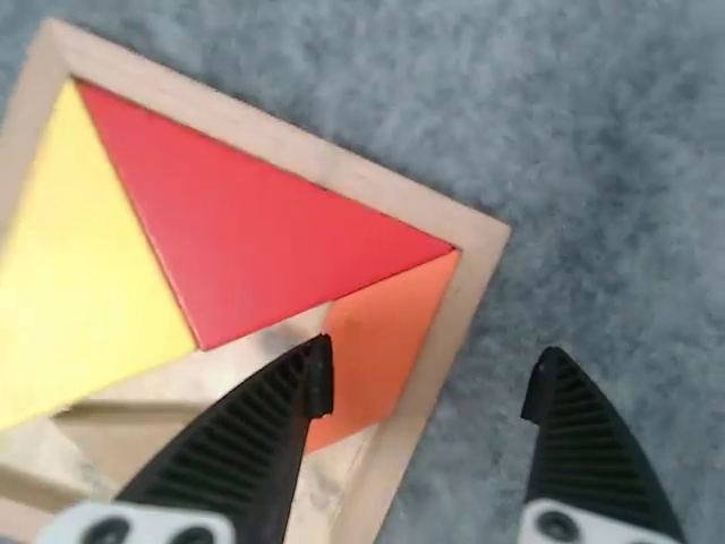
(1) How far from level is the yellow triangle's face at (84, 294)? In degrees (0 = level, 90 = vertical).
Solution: 2°
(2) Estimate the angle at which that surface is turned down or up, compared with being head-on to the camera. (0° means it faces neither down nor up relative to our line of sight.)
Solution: down by 8°
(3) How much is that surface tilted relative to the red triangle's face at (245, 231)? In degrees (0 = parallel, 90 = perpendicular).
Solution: 3°
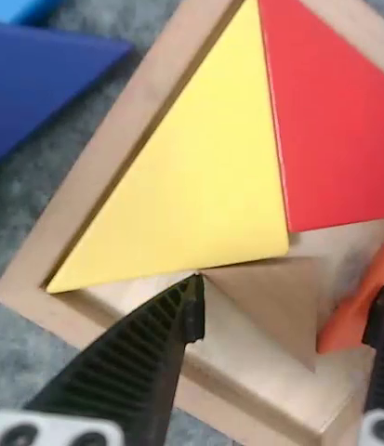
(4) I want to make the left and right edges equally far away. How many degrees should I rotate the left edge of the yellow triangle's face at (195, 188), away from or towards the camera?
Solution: turn it towards the camera by 5°
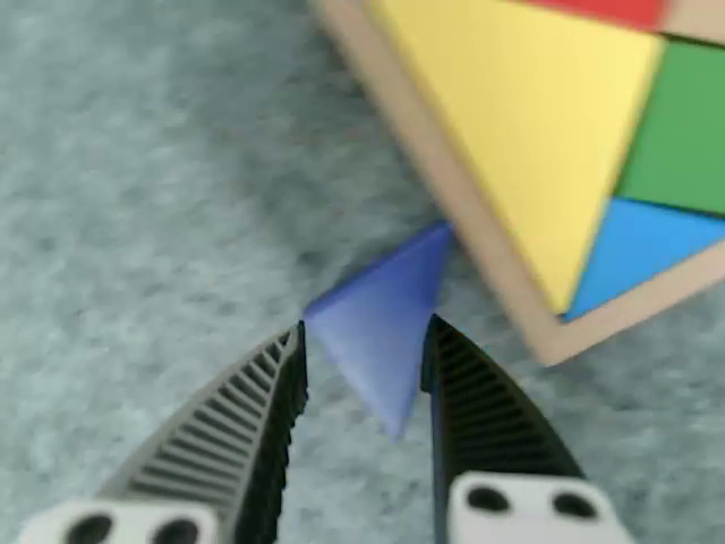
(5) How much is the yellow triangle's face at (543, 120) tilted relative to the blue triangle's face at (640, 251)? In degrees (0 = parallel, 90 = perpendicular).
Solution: 4°
